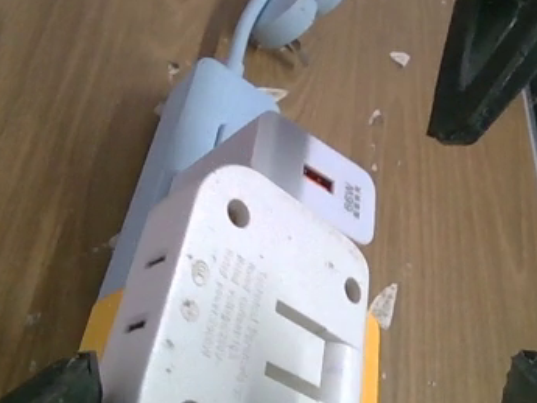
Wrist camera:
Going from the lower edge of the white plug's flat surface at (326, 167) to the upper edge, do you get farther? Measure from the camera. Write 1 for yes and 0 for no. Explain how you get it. Normal (right, down, forward): x=0.59, y=-0.38, z=-0.71
Result: 1
